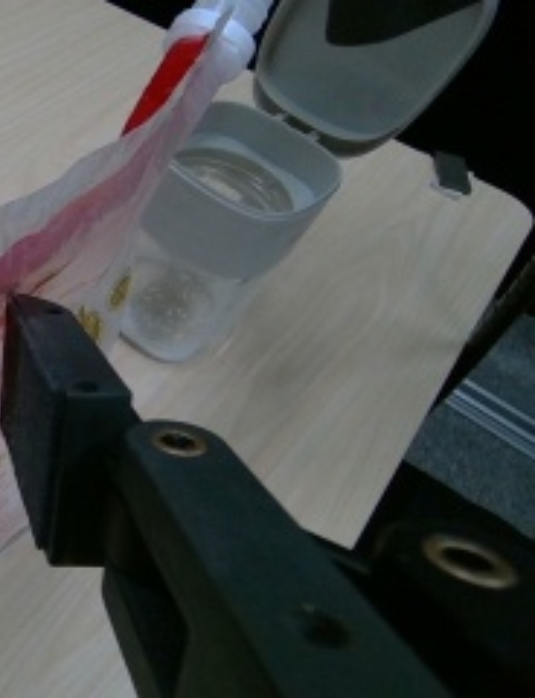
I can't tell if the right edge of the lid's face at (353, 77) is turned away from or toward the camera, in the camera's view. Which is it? Toward.
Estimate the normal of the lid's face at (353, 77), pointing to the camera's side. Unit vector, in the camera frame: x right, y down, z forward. [-0.39, 0.37, -0.85]
